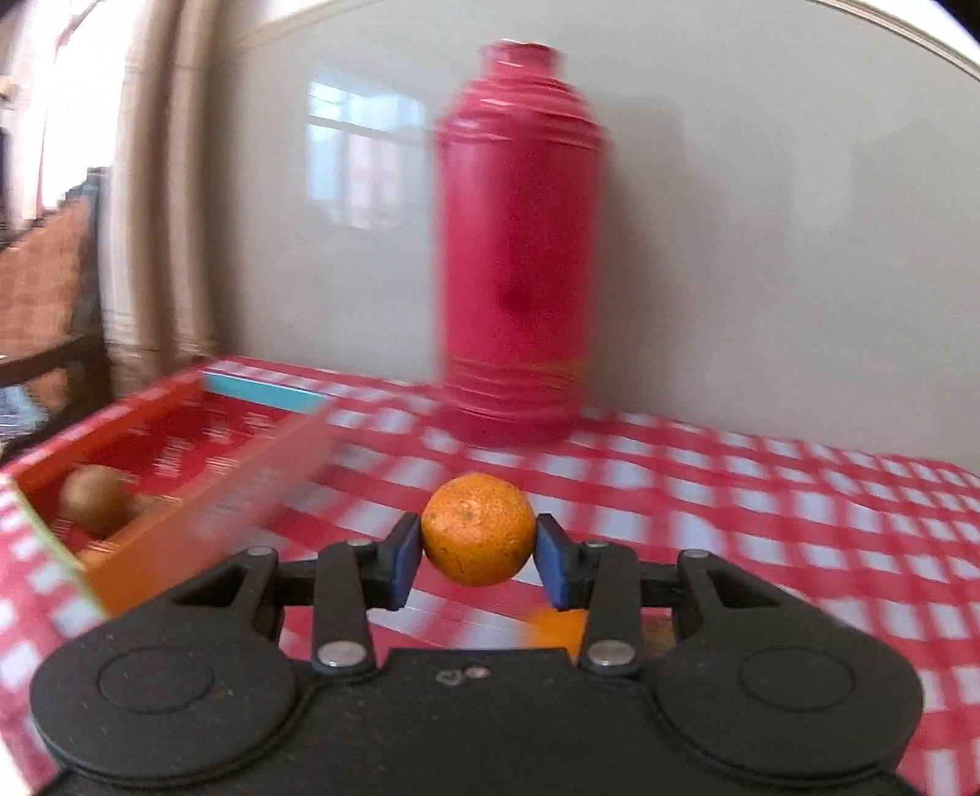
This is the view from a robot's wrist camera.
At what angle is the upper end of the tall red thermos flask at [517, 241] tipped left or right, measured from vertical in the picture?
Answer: right by 1°
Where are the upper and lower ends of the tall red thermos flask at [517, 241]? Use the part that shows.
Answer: [518, 41] and [510, 446]
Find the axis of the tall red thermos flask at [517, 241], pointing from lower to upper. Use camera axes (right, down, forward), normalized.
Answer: (0.01, -0.92, -0.39)
